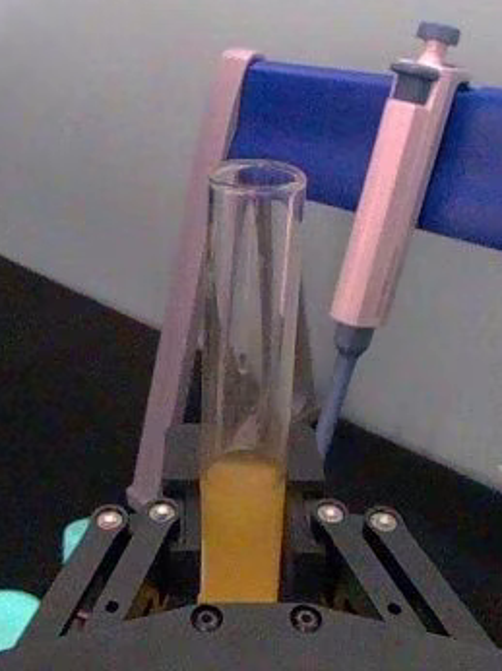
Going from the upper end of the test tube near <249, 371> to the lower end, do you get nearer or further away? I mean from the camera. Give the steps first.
Ends: lower <234, 604>; upper <263, 161>
Axis, upper to lower (right, down, forward): (-0.06, 0.87, 0.49)
Result: further away

